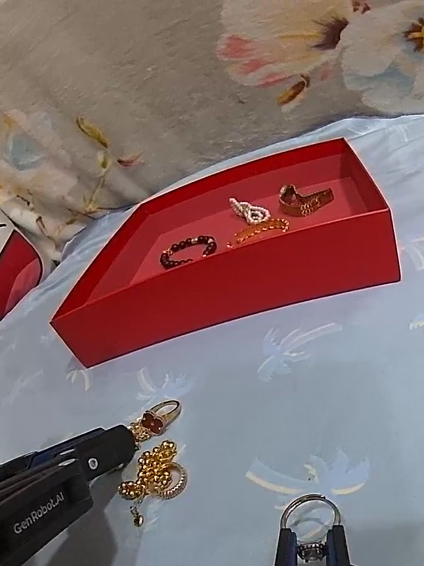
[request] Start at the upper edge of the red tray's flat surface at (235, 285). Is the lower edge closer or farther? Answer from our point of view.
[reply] farther
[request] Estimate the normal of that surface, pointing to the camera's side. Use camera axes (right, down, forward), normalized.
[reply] [-0.13, 0.52, -0.85]
